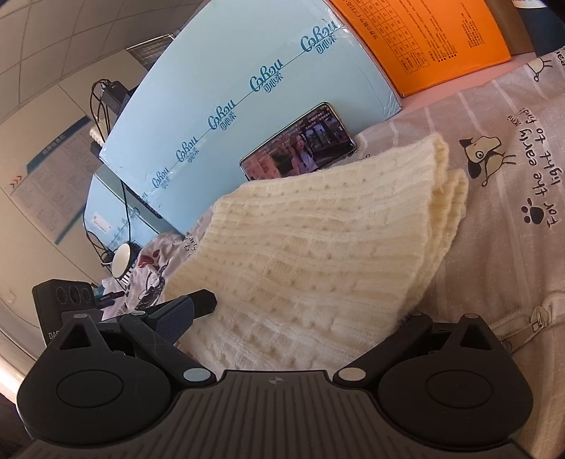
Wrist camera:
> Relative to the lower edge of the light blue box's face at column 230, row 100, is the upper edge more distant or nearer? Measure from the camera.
Nearer.
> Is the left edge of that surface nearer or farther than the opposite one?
Farther.
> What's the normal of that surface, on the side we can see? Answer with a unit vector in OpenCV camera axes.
x=-0.16, y=0.64, z=-0.75
